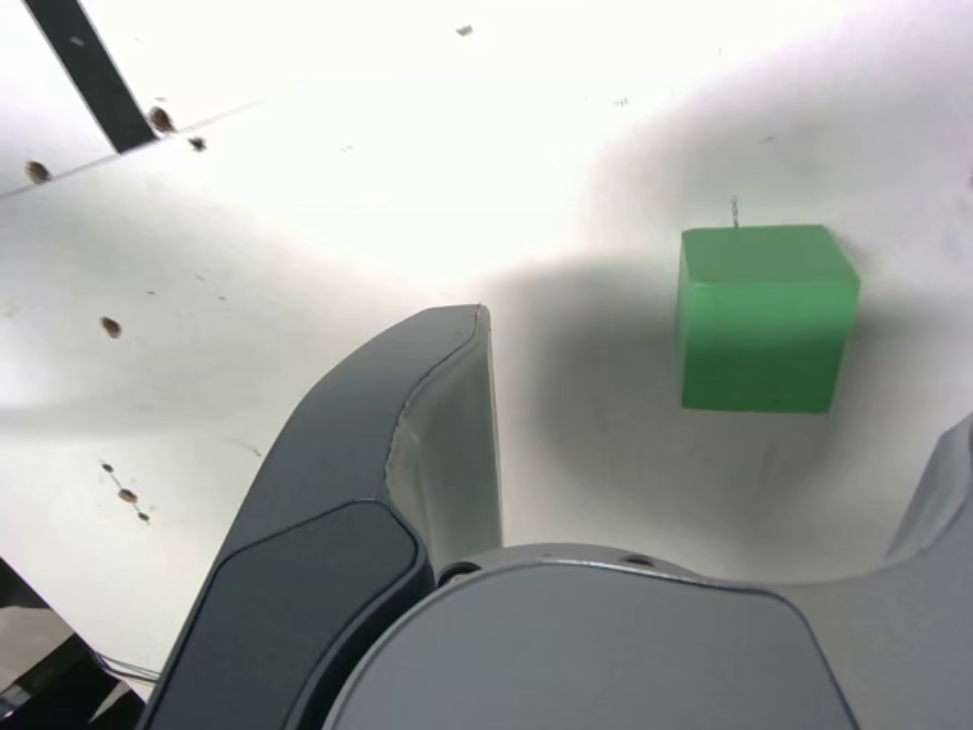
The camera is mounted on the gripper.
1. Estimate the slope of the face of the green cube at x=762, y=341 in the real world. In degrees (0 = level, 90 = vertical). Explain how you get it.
Normal (right, down, forward): [-0.27, 0.48, -0.84]
Up: [-0.22, 0.53, -0.82]
Result: 4 degrees
